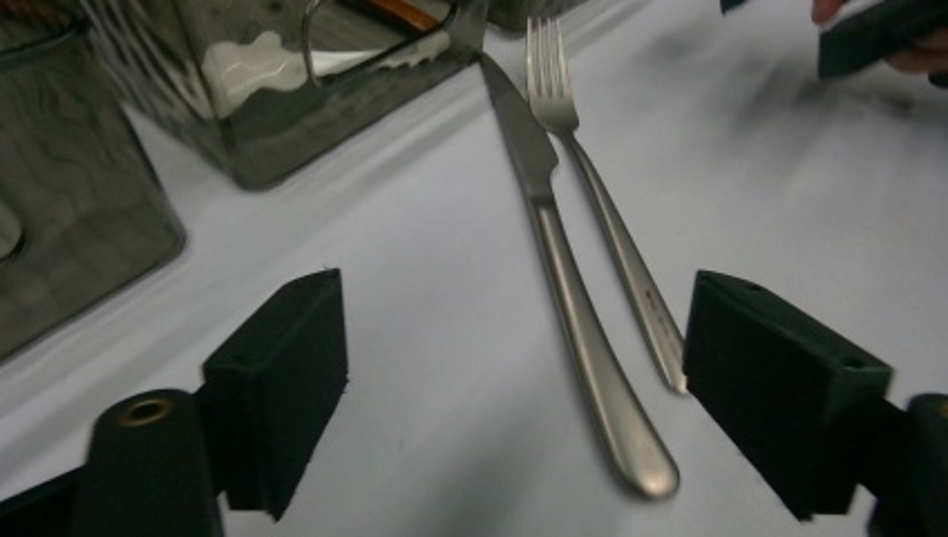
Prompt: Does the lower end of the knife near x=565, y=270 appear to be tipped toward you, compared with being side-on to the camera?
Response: Yep

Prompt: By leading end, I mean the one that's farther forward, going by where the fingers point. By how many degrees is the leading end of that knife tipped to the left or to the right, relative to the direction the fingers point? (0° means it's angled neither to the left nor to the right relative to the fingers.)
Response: Left by 11 deg

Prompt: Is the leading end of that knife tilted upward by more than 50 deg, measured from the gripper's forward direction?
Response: Nope

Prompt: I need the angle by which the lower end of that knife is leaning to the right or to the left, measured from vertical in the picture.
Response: Right by 18 deg

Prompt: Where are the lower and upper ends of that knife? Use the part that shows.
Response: x=642, y=502 and x=492, y=51

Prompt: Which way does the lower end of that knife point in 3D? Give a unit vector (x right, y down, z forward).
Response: [0.16, 0.80, -0.58]

